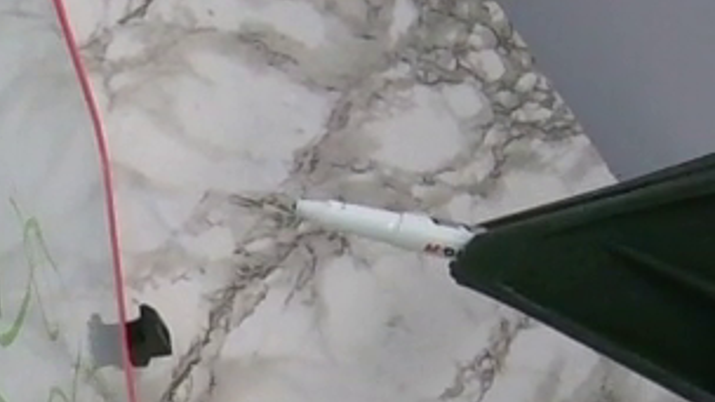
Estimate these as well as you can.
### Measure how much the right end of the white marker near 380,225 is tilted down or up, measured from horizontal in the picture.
12° down.

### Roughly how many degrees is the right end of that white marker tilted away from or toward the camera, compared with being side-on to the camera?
2° toward the camera.

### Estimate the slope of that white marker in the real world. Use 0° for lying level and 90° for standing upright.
34°.

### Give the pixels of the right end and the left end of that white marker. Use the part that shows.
469,245 and 296,206

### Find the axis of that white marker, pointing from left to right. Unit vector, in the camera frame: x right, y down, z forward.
(0.96, 0.26, -0.07)

